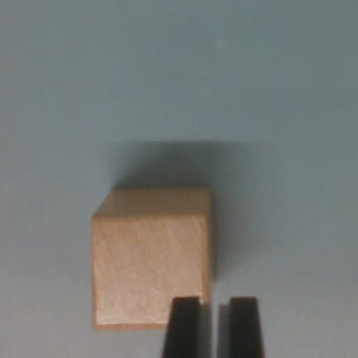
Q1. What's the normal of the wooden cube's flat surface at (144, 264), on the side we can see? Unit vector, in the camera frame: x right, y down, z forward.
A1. [-0.08, 0.22, -0.97]

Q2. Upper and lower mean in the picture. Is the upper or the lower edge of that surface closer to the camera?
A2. The upper edge.

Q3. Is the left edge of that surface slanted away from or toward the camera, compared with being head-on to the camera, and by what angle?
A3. Away from the camera by 7°.

